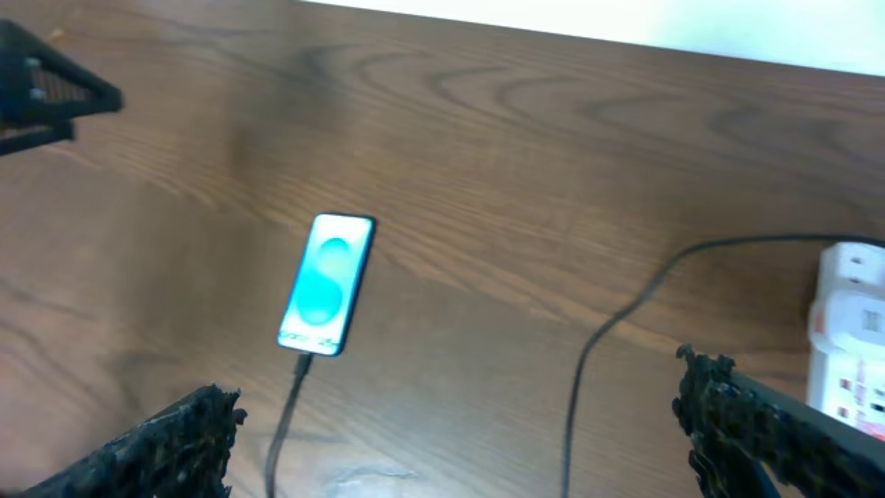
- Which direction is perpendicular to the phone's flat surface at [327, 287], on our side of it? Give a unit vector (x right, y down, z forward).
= [-0.22, -0.35, -0.91]
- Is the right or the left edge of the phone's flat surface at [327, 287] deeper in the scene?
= Left
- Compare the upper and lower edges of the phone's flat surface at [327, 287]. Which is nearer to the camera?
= Lower
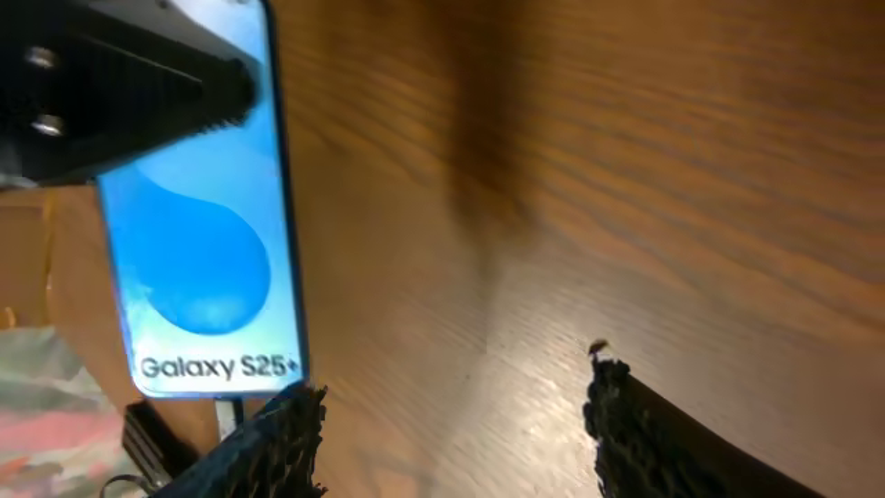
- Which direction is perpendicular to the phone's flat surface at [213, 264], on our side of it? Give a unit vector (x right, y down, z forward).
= [-0.03, 0.22, -0.98]
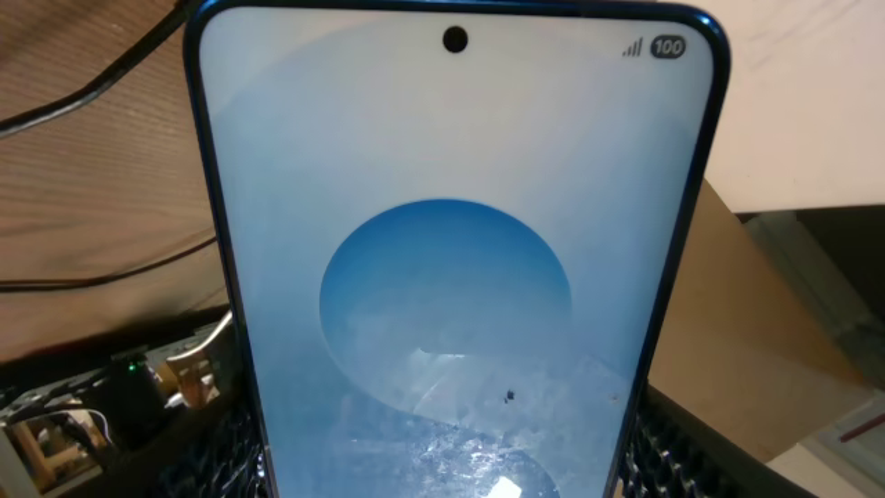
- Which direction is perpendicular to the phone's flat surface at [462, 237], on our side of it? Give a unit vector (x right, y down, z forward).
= [-0.02, 0.39, -0.92]
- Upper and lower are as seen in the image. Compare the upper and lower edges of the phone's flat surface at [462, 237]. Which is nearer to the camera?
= Upper
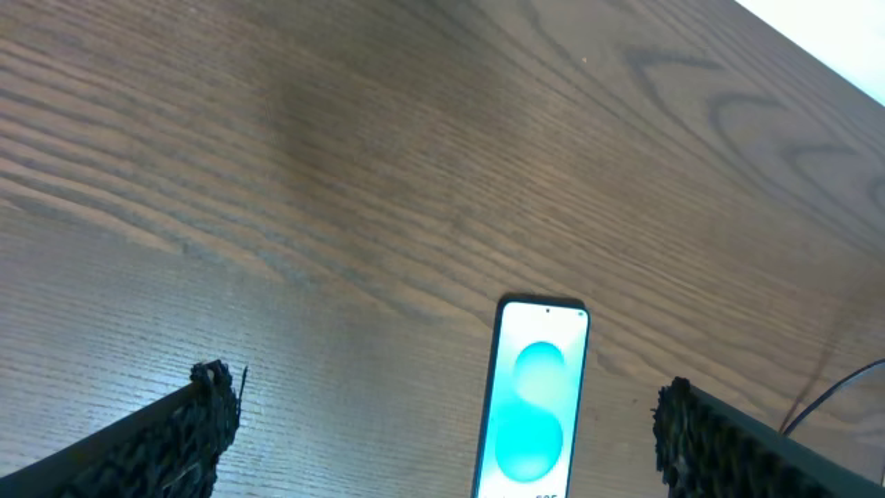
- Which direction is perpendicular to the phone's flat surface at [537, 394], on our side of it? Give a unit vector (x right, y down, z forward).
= [0.29, 0.00, -0.96]
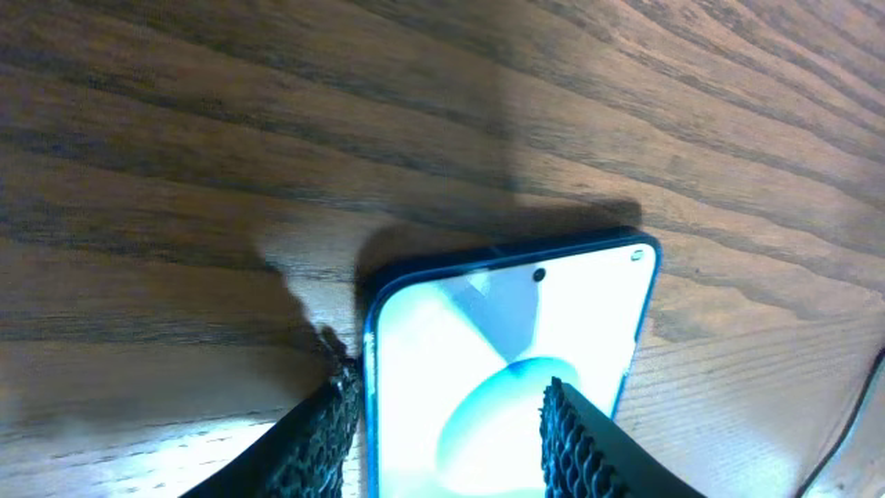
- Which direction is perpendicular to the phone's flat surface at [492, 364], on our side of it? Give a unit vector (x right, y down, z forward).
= [0.41, 0.40, -0.82]
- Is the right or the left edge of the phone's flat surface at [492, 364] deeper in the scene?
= Right
